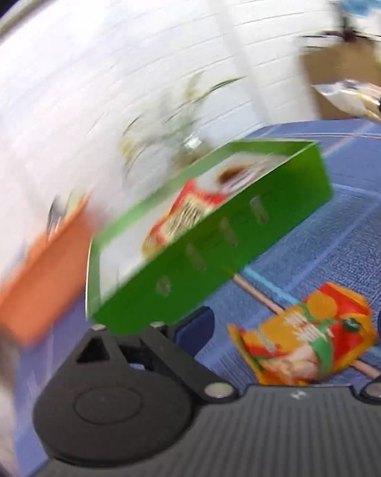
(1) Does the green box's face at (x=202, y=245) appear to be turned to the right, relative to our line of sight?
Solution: yep
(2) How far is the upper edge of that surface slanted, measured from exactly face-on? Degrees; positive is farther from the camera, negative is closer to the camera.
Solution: -20
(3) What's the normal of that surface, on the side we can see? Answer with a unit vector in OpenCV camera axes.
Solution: (0.32, 0.31, -0.90)
